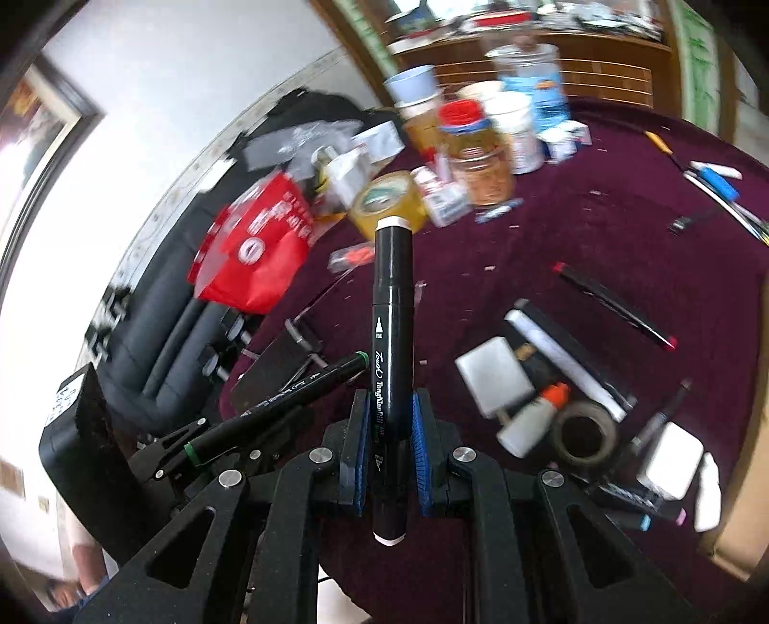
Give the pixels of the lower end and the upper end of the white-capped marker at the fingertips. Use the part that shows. (x=389, y=546) and (x=393, y=216)
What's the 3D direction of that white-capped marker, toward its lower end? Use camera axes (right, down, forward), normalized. x=-0.01, y=0.99, z=-0.17
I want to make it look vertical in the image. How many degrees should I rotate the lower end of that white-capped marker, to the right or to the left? Turn it right by 1 degree
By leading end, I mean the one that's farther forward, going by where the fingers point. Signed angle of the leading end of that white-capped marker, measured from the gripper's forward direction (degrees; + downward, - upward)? -68
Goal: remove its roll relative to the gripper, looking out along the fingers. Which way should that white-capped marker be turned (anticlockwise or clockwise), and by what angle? Turn it anticlockwise by 1 degree
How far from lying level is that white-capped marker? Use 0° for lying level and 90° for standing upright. 20 degrees
